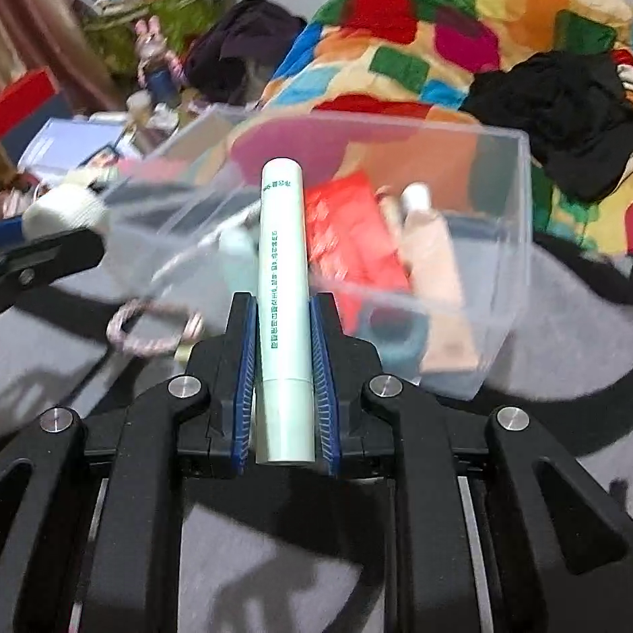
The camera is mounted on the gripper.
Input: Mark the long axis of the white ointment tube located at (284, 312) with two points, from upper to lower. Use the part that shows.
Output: (280, 158) and (288, 464)
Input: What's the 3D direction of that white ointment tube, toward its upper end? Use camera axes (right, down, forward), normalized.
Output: x=-0.07, y=-0.88, z=0.48
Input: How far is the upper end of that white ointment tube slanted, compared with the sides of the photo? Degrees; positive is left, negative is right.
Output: 2
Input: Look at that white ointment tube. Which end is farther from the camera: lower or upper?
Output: The upper end.
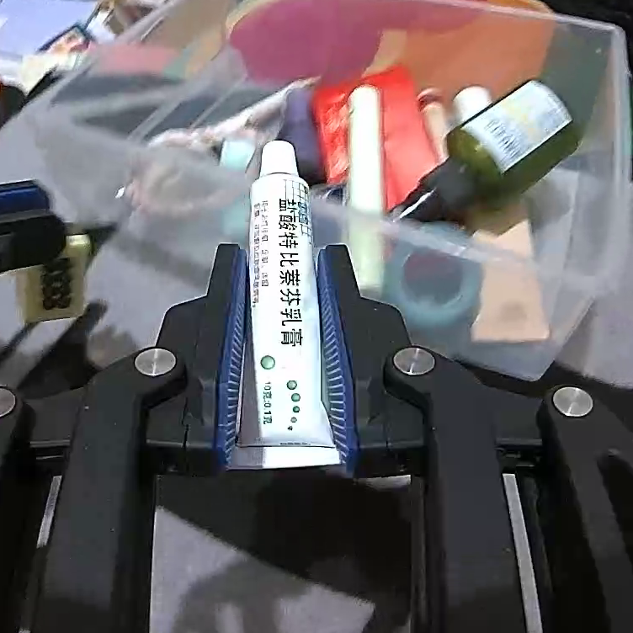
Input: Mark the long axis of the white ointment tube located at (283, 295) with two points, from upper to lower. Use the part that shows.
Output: (278, 140) and (288, 448)
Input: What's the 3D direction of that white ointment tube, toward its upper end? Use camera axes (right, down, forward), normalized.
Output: x=-0.07, y=-0.85, z=0.52
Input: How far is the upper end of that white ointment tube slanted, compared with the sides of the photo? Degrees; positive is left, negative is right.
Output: 2
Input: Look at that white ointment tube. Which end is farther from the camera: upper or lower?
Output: The upper end.
